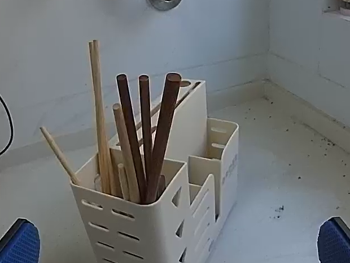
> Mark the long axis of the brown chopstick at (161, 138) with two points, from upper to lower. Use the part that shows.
(174, 72) and (149, 204)
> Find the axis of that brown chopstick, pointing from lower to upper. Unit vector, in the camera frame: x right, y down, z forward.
x=0.16, y=-0.73, z=-0.66
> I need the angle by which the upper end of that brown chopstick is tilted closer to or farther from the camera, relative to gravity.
closer by 13 deg
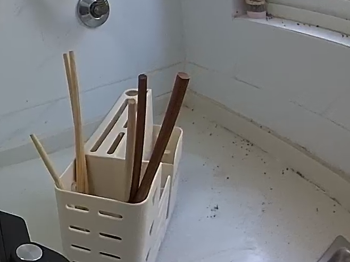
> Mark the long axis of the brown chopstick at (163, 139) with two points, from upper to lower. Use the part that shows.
(184, 73) and (137, 203)
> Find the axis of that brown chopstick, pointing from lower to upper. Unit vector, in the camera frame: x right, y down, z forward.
x=0.30, y=-0.77, z=-0.57
